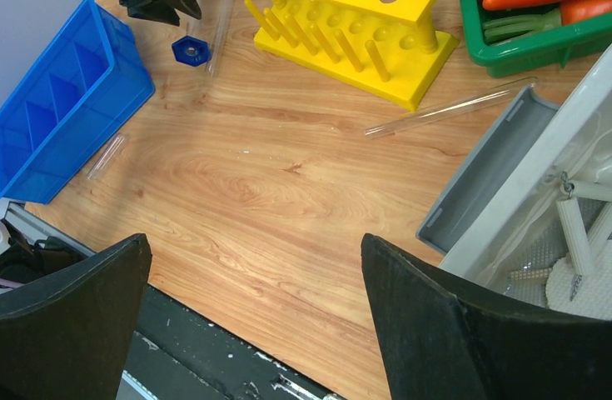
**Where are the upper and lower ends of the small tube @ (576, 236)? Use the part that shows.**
(566, 198) and (586, 275)

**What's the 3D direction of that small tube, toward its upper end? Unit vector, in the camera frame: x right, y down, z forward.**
(-0.38, -0.89, -0.26)

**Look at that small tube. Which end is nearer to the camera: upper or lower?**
the upper end

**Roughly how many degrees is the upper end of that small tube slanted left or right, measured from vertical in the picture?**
15 deg left

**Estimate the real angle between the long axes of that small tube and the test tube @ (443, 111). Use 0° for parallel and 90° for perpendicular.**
86 deg

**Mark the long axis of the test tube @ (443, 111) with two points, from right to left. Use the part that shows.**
(539, 82) and (365, 134)

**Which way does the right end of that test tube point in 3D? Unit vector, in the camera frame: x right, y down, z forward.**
(0.91, -0.21, -0.37)

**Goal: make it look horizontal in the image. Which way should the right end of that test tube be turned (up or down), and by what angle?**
turn it 17 deg down

